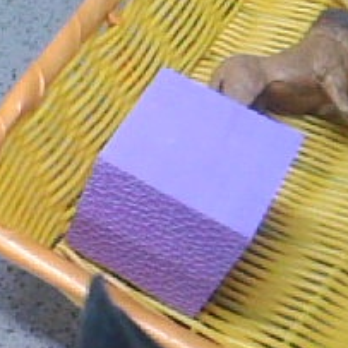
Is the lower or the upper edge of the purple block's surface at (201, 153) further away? upper
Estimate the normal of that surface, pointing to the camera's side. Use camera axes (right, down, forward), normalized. (0.28, -0.60, -0.75)
